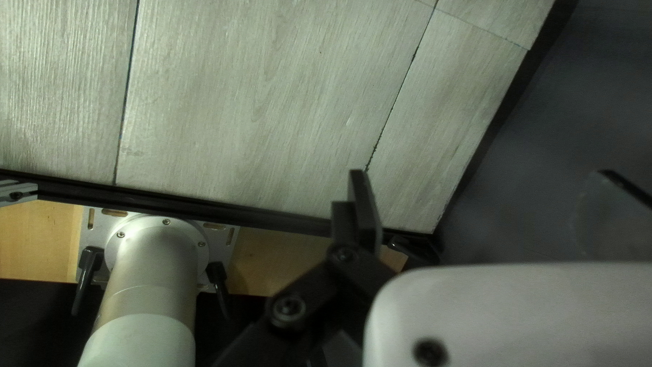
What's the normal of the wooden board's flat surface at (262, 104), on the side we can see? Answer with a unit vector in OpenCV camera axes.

[0.25, 0.47, -0.85]

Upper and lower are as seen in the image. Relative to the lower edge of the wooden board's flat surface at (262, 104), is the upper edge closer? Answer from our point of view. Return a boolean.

true

